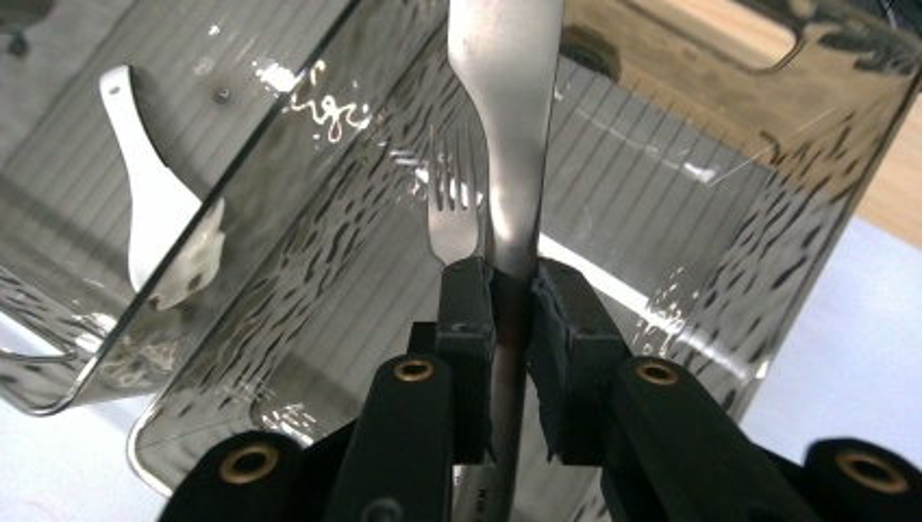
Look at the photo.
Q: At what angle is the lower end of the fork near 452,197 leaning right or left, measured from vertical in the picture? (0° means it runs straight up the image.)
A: 2 degrees right.
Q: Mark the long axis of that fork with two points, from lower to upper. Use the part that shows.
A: 454,264 and 449,127
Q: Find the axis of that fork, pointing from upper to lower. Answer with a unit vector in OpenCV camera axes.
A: (0.03, 1.00, 0.01)
